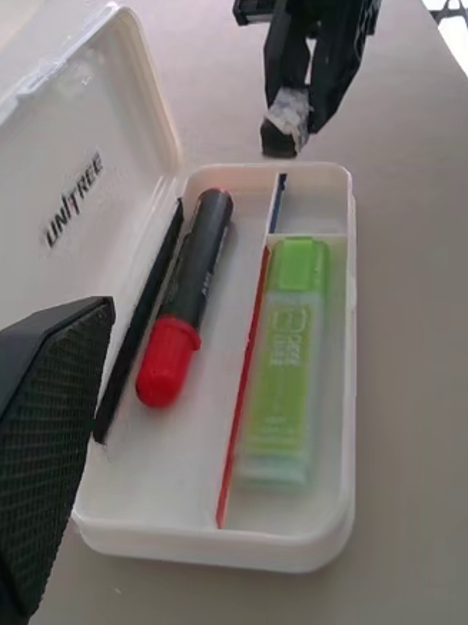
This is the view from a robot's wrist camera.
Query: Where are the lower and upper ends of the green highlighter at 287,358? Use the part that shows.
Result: 271,486 and 302,236
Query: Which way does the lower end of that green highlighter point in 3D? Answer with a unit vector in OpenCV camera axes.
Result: [-0.16, 0.71, -0.68]
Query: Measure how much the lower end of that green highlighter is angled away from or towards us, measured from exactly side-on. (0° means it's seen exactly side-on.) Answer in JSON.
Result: {"direction": "towards", "degrees": 42}
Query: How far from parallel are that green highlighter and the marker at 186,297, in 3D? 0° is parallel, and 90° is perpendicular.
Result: 1°.
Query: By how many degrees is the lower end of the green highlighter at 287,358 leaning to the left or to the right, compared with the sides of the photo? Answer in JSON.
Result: {"direction": "left", "degrees": 7}
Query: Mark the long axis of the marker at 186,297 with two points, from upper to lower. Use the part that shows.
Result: 219,189 and 153,407
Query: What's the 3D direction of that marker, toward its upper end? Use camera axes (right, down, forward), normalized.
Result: [0.15, -0.72, 0.68]
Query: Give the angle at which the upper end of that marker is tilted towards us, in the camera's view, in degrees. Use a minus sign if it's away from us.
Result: -45
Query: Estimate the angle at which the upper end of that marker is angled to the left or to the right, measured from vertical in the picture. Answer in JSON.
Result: {"direction": "right", "degrees": 17}
